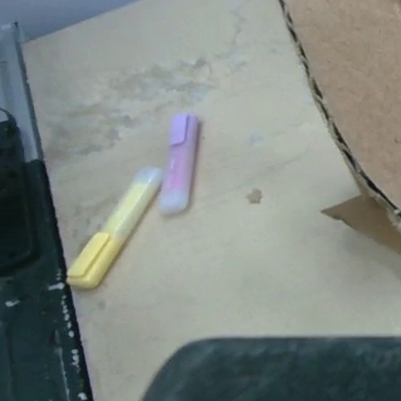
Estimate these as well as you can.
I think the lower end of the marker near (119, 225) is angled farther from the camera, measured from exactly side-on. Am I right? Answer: no
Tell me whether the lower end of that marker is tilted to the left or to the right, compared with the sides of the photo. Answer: to the left
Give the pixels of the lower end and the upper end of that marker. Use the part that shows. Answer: (76, 287) and (157, 168)
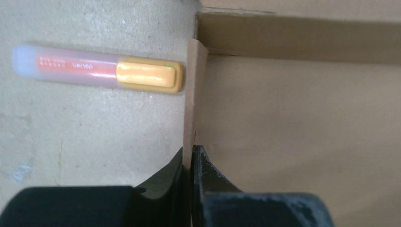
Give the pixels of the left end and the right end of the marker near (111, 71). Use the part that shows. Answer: (12, 59) and (184, 80)
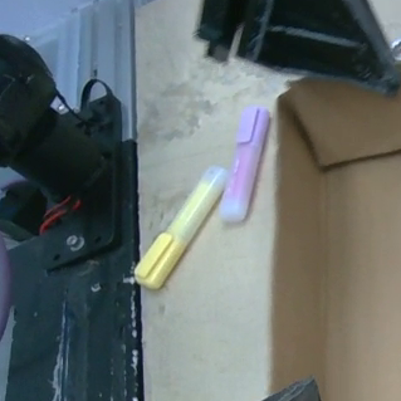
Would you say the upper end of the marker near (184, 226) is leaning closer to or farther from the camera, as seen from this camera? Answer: farther from the camera
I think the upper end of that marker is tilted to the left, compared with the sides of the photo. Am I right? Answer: no
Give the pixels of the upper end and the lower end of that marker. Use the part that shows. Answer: (224, 168) and (142, 286)
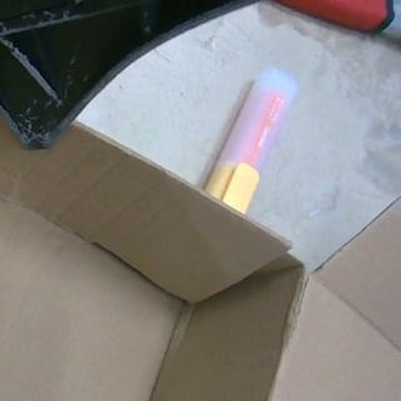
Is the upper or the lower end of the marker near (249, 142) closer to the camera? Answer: the lower end
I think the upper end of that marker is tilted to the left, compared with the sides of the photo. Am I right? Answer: no
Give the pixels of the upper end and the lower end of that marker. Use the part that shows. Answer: (281, 70) and (220, 207)
